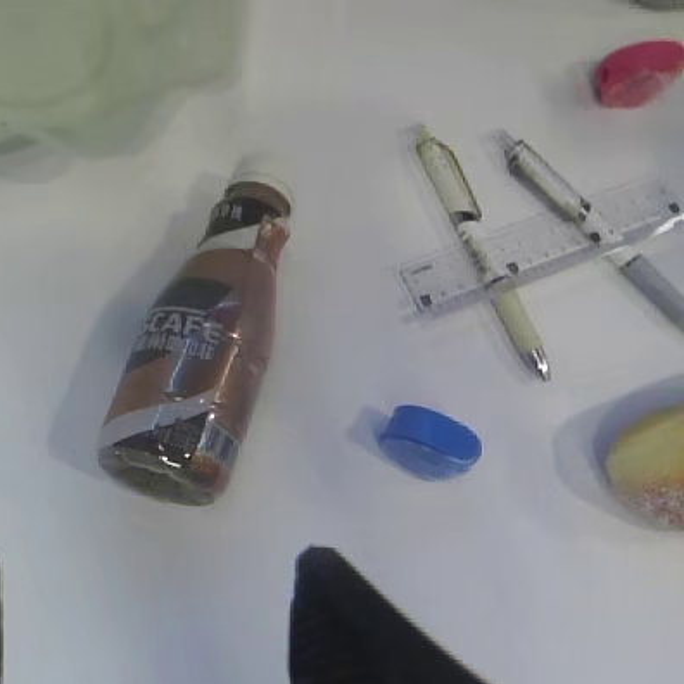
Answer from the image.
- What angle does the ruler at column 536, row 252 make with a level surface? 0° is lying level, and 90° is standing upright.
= 1 degree
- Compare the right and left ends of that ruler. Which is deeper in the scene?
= The right end
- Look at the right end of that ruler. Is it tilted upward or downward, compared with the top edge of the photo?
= Upward
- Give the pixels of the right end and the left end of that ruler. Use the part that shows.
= column 678, row 191 and column 410, row 305
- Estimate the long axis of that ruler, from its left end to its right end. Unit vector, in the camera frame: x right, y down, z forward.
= [0.82, -0.36, 0.44]
